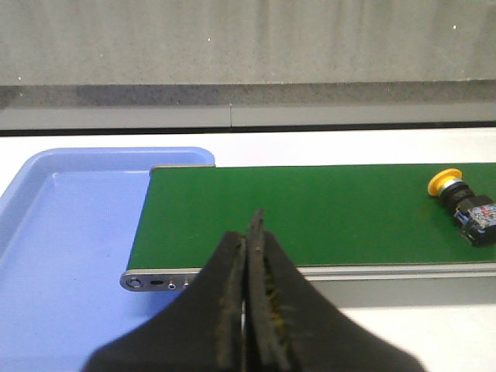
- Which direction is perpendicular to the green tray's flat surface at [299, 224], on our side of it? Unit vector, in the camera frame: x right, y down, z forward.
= (0.01, -0.75, -0.66)
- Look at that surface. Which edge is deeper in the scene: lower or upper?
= Upper.
